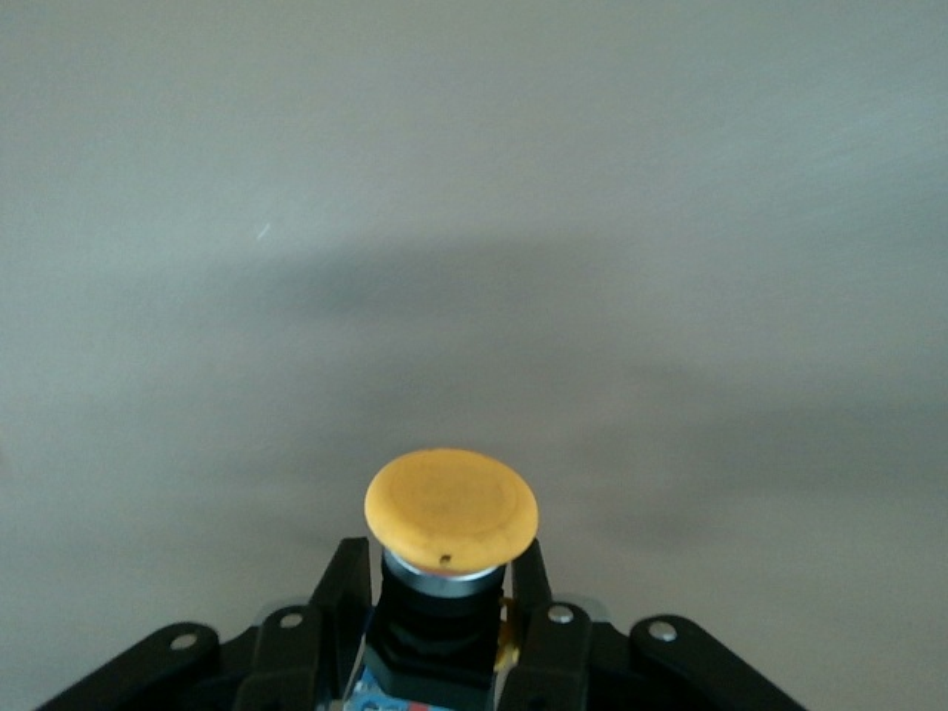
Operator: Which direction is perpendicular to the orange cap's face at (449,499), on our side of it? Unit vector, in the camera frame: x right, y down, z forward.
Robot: [0.13, -0.88, -0.46]
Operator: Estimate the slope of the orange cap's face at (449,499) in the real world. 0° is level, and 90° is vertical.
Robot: 77 degrees
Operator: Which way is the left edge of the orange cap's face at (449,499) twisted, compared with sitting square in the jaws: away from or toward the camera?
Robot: toward the camera
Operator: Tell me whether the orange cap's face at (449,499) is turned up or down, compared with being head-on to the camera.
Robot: up
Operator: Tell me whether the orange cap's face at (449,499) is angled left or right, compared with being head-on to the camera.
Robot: right
